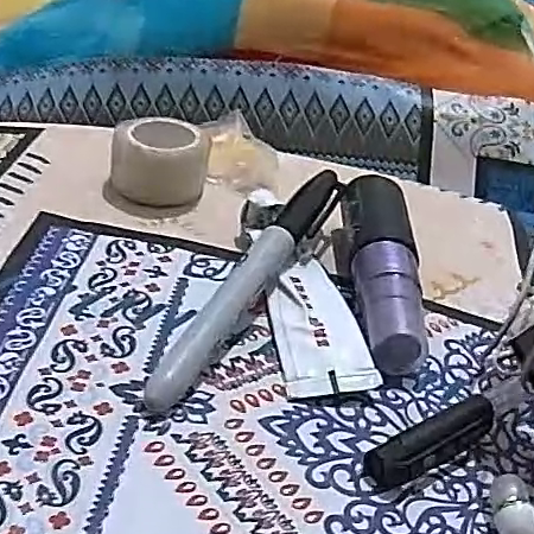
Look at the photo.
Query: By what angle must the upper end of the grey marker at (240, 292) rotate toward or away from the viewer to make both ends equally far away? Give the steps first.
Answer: Ends: upper (336, 175); lower (145, 412)
Axis, lower to upper (right, down, forward): [0.45, -0.57, 0.68]
Result: turn it 42° toward the viewer
